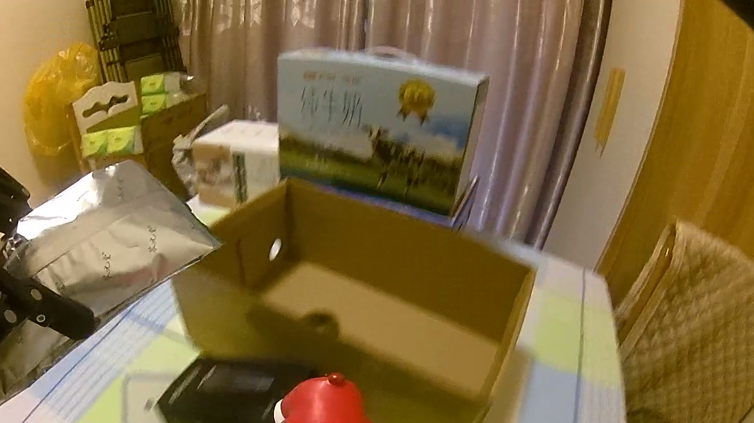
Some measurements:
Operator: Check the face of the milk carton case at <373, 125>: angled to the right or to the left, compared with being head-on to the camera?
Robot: to the left
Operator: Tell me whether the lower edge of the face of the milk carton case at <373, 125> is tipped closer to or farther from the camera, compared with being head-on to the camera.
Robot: farther from the camera
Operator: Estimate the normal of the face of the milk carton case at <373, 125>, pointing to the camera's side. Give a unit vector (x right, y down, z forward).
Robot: (-0.36, 0.40, -0.85)
